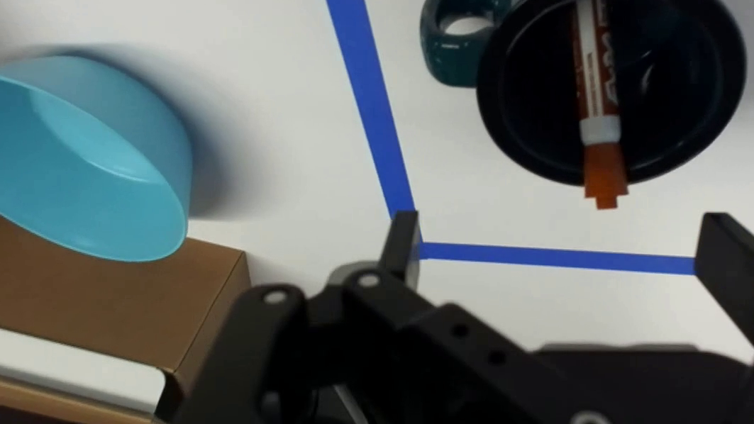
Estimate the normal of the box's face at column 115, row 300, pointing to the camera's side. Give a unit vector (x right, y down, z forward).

(0.07, -0.66, -0.75)

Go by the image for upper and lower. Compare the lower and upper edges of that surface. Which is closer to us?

The lower edge

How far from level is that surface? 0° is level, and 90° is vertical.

87°

